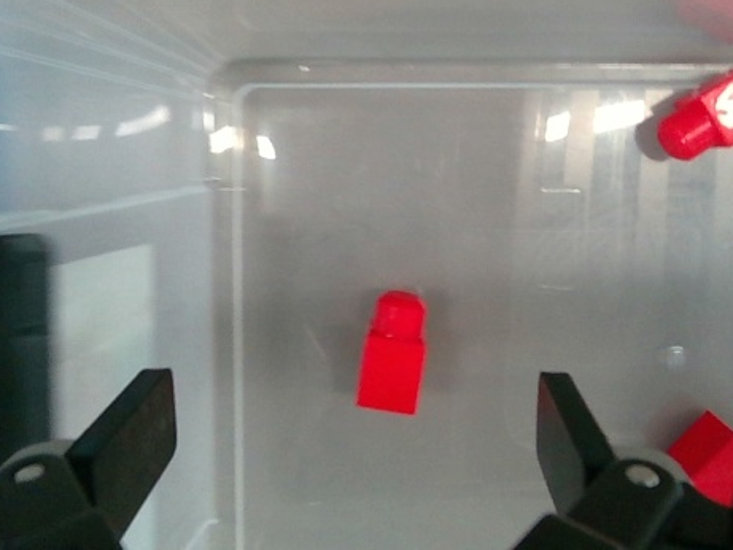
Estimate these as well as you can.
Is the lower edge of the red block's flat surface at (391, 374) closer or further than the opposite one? Further
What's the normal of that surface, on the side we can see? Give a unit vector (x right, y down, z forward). x=-0.06, y=0.16, z=-0.99
